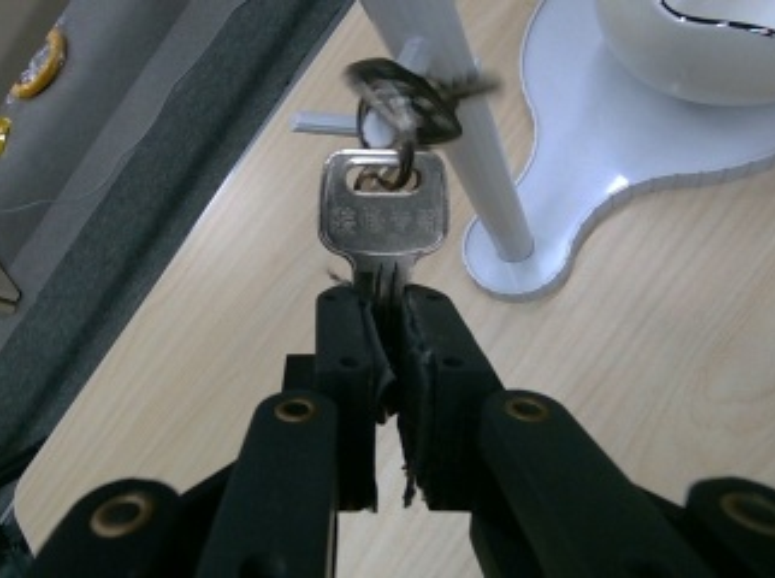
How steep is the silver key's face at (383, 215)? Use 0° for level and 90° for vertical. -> 30 degrees
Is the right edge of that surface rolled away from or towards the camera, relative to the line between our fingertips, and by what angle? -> 2 degrees towards
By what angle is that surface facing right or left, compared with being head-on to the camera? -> 3 degrees right
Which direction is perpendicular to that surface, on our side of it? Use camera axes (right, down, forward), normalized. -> [0.06, 0.02, -1.00]
